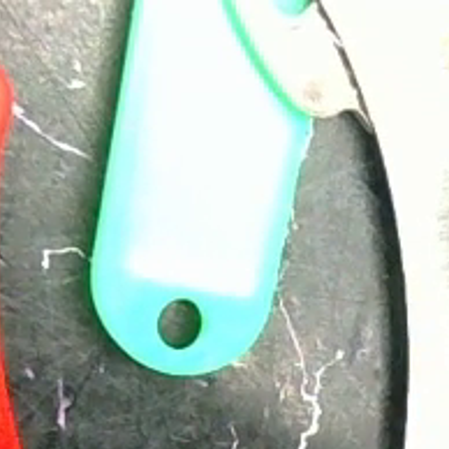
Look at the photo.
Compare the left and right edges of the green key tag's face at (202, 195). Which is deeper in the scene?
Right
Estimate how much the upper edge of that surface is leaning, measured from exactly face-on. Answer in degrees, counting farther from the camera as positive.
-5
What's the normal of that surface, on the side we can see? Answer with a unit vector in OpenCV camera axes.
(0.38, 0.10, -0.92)
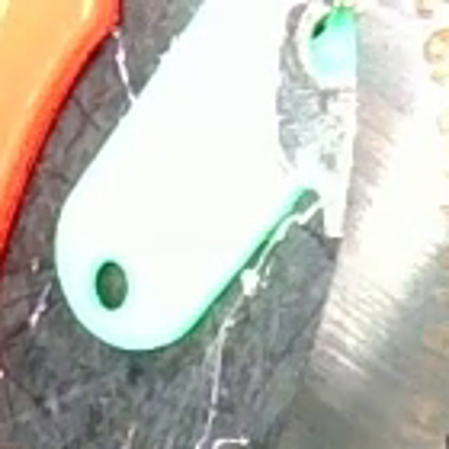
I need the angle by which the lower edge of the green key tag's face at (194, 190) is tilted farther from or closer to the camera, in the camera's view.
0°
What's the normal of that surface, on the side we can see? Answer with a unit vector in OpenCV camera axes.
(-0.51, 0.01, -0.86)
